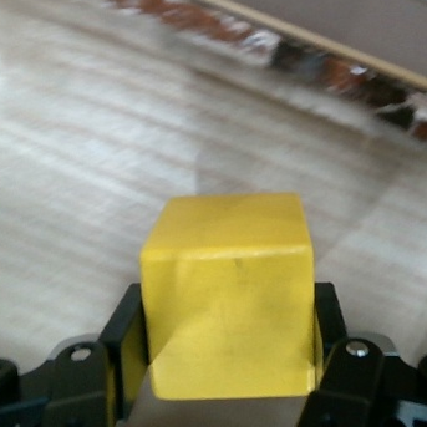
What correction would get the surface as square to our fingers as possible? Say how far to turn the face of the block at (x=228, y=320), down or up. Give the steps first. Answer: Normal (right, down, forward): [-0.10, 0.31, -0.95]
Fingers: [0.09, -0.28, 0.96]
Result: Turn it up by 2 degrees.
